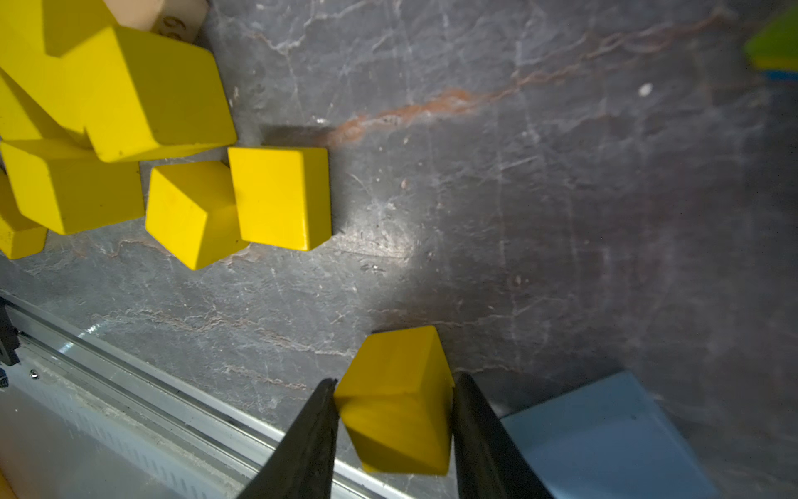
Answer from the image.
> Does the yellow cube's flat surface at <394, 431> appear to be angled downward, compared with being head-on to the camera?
Yes
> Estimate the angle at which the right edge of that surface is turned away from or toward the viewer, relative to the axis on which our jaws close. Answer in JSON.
{"direction": "toward", "degrees": 15}
